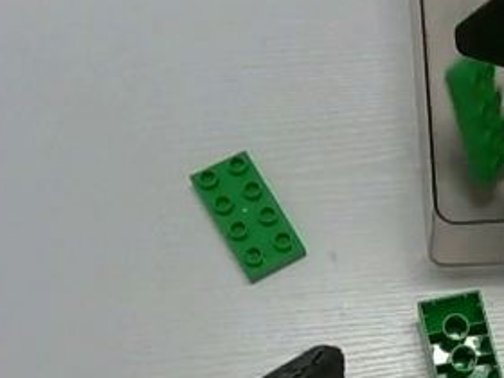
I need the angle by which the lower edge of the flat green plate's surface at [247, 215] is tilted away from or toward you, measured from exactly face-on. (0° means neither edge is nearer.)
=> 23° toward me
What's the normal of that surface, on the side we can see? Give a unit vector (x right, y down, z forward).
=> [-0.13, -0.42, -0.90]
